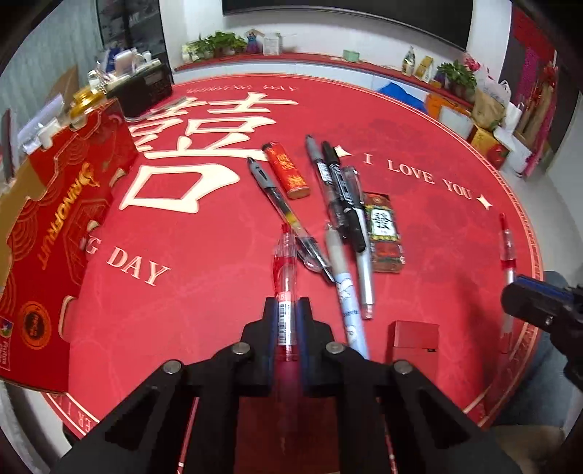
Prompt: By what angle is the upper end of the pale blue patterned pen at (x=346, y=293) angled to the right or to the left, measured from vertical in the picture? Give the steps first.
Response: Ends: upper (x=329, y=225); lower (x=359, y=360)
Result: 13 degrees left

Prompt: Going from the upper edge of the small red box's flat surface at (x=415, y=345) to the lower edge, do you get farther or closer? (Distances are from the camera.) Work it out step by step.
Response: Normal (right, down, forward): [0.00, -0.56, -0.83]
Result: closer

